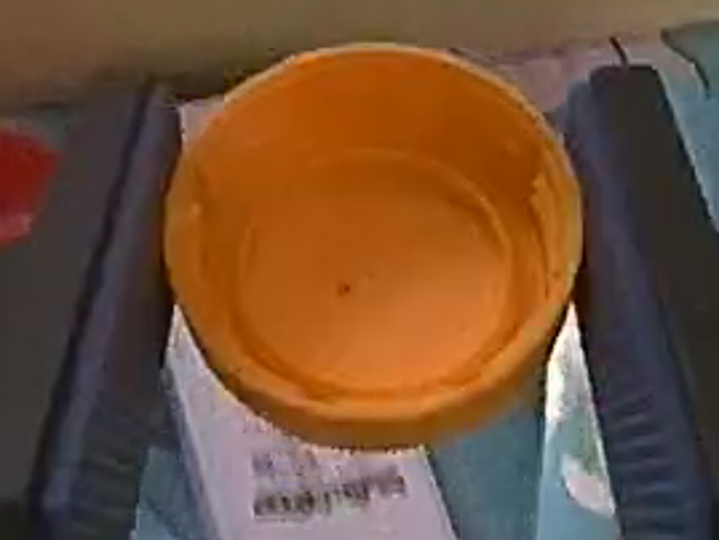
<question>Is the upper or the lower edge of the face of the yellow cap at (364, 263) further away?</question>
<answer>The upper edge.</answer>
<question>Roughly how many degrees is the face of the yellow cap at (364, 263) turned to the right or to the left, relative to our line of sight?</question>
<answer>0 deg.</answer>
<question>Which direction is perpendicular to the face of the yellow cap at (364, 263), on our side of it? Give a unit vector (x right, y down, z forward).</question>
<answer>(0.00, -0.23, -0.97)</answer>
